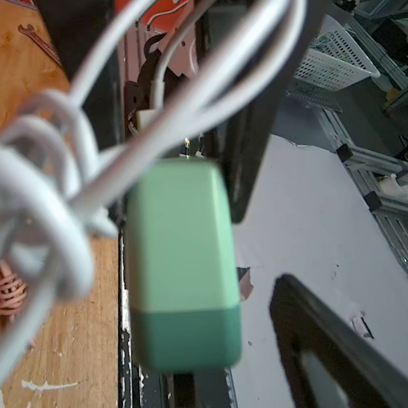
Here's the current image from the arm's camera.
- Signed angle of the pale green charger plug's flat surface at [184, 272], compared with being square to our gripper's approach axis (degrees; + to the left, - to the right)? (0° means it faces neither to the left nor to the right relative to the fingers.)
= 4
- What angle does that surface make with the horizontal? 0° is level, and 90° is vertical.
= 37°
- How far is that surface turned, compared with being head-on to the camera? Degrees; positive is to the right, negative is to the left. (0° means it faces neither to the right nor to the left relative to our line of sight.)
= 9
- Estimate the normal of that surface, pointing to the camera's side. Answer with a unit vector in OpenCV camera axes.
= (0.21, 0.00, -0.98)
